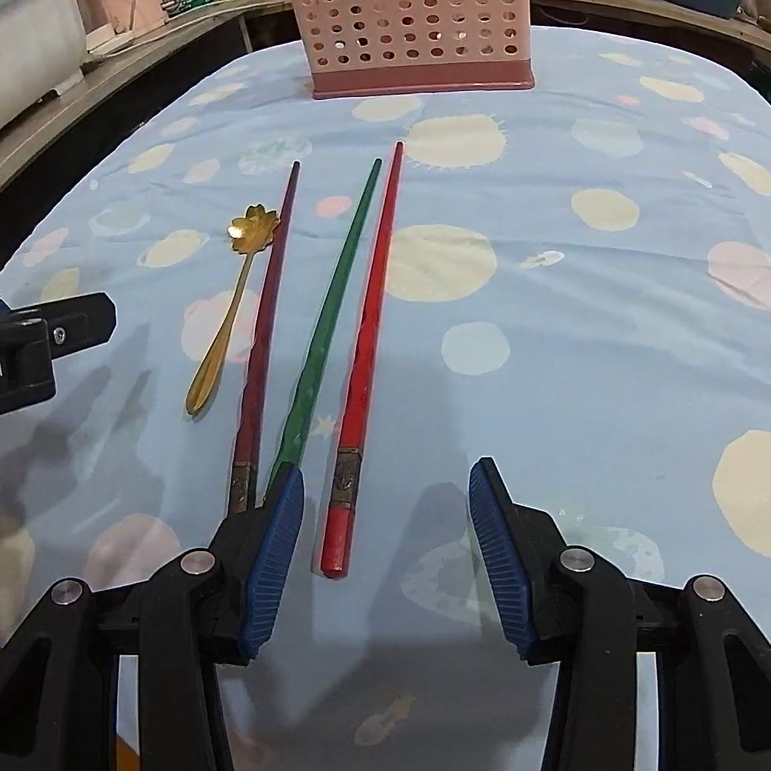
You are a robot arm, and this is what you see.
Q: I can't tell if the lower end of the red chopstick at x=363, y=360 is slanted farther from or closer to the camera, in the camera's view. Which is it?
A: closer to the camera
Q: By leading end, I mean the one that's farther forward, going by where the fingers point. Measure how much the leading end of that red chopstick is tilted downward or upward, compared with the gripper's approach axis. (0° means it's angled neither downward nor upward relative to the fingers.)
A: 39 degrees upward
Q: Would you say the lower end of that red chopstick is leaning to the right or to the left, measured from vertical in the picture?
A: to the left
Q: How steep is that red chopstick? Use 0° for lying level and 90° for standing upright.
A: 1 degree
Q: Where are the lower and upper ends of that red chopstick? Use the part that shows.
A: x=331, y=578 and x=399, y=142
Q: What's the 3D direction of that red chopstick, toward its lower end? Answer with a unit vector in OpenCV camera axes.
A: x=-0.10, y=0.83, z=-0.55
